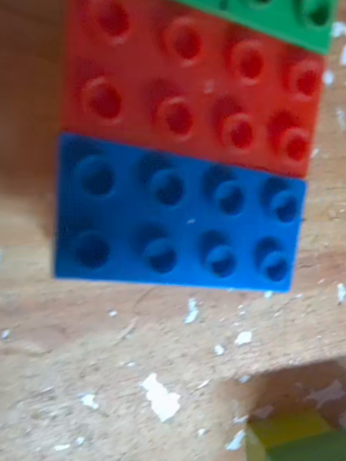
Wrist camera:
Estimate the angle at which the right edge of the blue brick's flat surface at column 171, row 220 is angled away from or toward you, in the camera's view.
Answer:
away from me by 13°
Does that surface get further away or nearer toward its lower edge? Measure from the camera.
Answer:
further away
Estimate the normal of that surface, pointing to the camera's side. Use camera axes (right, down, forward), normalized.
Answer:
[0.23, 0.18, -0.96]
